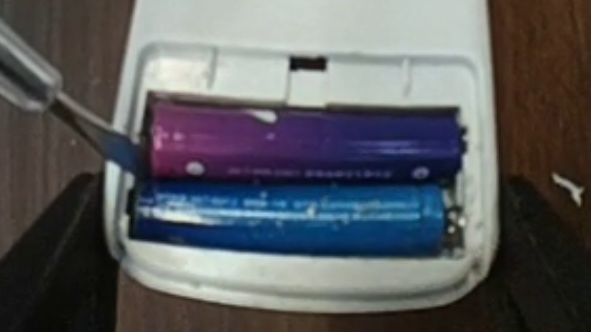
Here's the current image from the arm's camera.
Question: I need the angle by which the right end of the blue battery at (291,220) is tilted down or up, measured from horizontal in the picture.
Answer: 1 degree down

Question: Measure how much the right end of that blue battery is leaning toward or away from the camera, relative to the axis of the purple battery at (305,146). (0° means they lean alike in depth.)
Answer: 0 degrees

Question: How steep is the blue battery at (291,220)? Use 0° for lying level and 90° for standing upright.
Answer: 36 degrees

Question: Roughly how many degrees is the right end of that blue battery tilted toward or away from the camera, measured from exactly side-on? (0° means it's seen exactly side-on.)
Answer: 1 degree toward the camera

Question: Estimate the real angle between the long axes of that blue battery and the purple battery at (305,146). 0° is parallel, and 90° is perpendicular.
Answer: 2 degrees

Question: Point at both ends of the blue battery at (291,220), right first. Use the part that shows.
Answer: (451,218) and (132,211)

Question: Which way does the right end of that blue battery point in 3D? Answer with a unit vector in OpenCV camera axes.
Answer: x=1.00, y=0.02, z=-0.01

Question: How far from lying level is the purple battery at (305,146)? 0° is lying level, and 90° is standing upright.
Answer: 36 degrees

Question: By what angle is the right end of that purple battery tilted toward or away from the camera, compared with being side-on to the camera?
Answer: 0 degrees

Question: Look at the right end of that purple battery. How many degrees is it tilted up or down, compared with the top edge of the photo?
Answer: 2 degrees down

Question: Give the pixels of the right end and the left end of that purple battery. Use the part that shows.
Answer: (463,148) and (148,135)

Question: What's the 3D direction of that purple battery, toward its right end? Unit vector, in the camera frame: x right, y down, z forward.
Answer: x=1.00, y=0.05, z=-0.02

